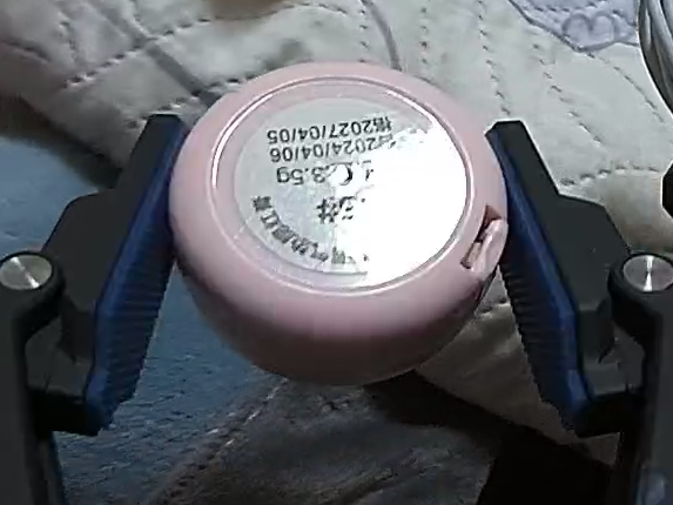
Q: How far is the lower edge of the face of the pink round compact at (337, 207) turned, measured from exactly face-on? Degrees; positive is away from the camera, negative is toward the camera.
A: -27
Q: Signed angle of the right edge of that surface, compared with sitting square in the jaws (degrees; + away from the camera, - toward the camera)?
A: 3
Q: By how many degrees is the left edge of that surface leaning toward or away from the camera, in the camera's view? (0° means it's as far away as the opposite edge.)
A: 4 deg toward the camera
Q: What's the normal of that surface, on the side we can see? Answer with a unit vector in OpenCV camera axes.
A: x=0.07, y=-0.39, z=-0.92
